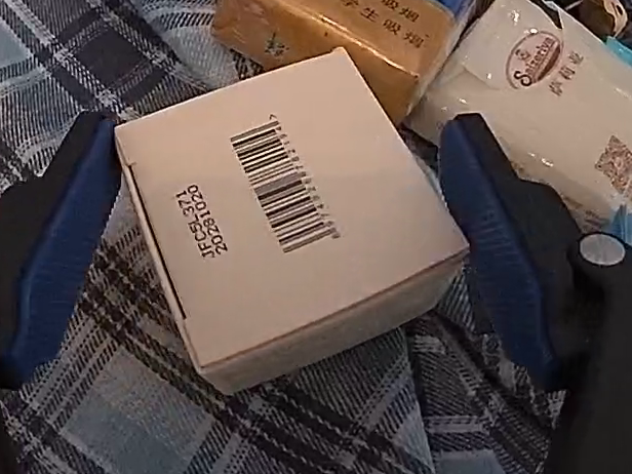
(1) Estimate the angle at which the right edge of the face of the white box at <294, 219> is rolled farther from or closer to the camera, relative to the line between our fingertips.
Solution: 2 degrees closer
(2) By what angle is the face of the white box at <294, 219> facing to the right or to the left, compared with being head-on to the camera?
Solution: 0 degrees
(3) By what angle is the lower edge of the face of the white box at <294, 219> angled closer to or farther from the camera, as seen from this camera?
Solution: 20 degrees closer
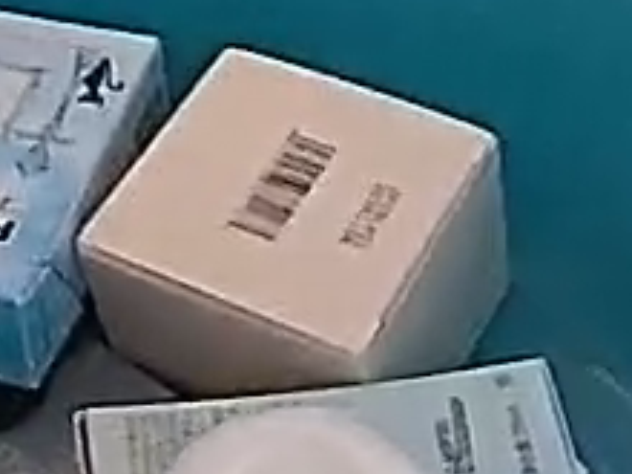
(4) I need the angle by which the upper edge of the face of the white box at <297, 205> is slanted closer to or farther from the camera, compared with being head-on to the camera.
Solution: 35 degrees farther
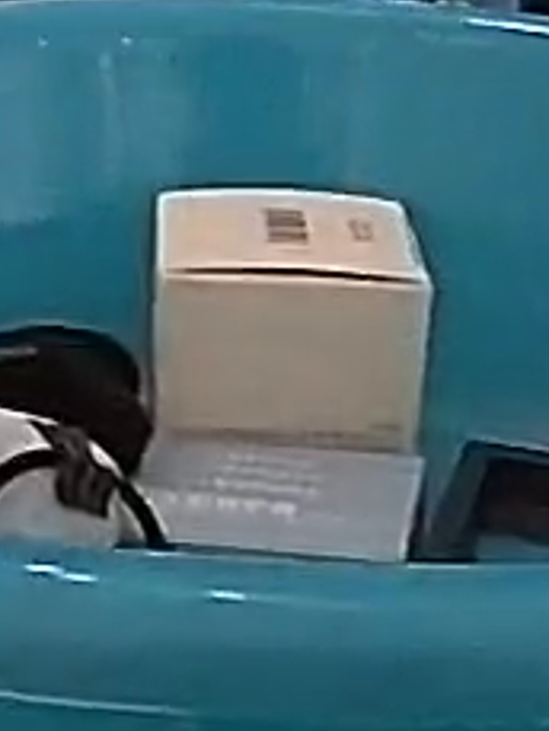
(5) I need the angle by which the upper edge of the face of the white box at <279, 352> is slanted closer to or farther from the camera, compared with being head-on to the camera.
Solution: 19 degrees closer
